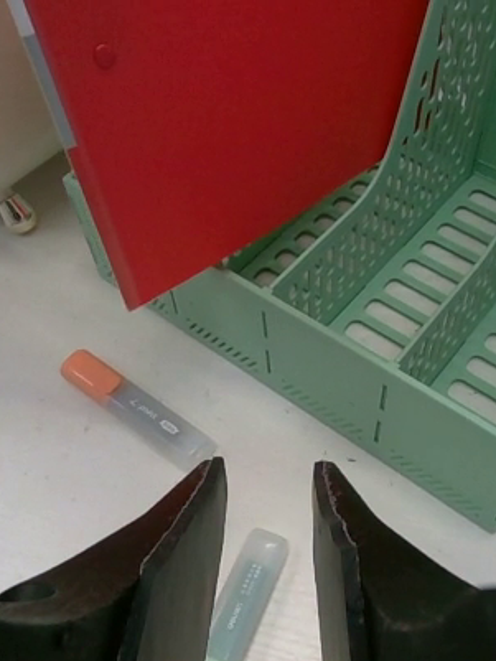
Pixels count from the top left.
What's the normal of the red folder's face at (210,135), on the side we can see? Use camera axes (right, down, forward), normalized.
x=0.70, y=0.47, z=-0.53
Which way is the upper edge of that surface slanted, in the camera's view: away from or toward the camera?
toward
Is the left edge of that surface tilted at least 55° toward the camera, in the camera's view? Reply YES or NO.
NO
